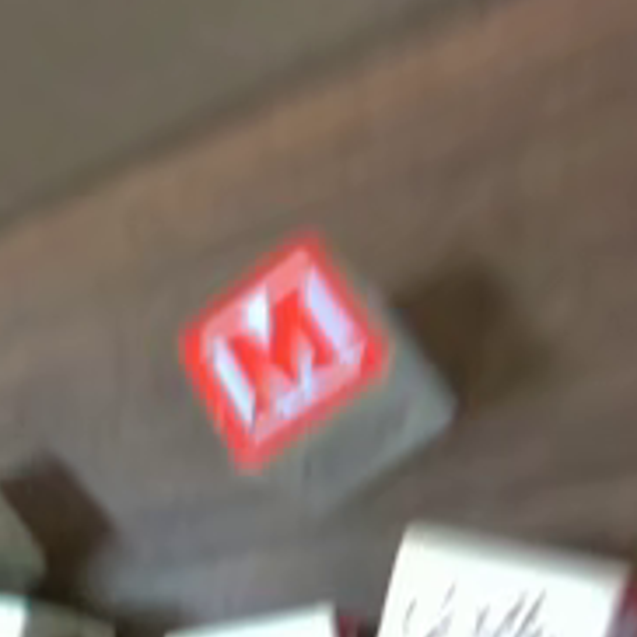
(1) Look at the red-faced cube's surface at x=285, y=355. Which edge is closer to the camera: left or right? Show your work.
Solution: Normal (right, down, forward): x=-0.39, y=-0.32, z=-0.86
Result: Right
